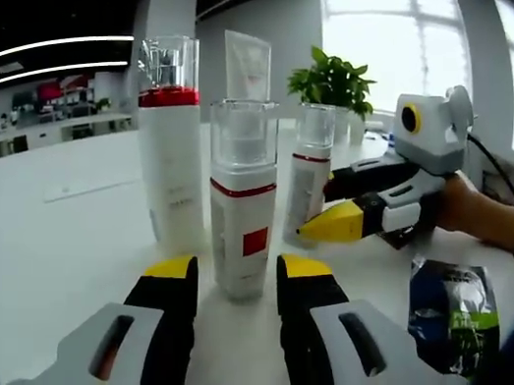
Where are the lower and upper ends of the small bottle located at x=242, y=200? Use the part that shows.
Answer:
x=237, y=299 and x=246, y=100
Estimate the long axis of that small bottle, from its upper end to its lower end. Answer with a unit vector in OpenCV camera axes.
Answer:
x=-0.06, y=0.92, z=0.38
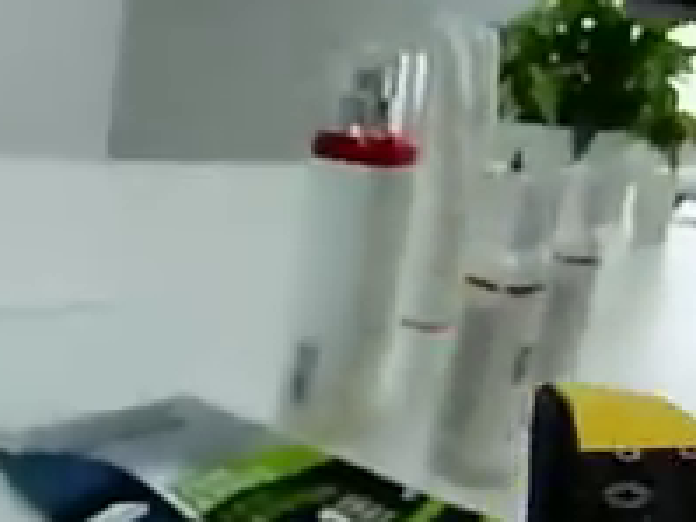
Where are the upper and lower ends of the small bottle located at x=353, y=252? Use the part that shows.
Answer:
x=376, y=64 and x=318, y=437
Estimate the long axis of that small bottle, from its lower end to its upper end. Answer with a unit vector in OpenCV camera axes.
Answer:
x=0.14, y=-0.98, z=-0.17
